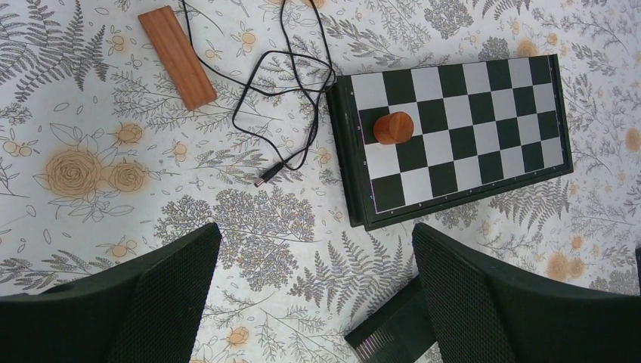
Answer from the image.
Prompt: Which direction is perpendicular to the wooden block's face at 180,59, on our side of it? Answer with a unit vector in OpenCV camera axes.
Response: x=0.31, y=0.00, z=-0.95

